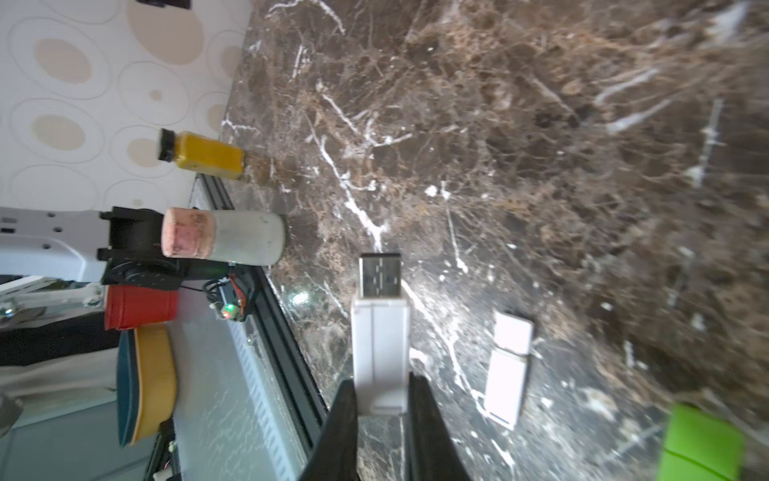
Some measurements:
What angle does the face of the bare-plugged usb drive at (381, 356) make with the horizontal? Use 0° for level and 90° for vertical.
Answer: 42°
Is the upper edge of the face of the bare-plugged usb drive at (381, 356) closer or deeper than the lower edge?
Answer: closer
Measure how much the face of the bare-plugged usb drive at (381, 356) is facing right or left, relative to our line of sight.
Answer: left by 4°
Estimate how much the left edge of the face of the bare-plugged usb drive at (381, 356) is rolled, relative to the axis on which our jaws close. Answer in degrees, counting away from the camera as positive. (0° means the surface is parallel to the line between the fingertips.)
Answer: 2
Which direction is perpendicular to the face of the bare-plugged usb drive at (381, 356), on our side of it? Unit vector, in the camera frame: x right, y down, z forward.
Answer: (-0.04, 0.25, -0.97)
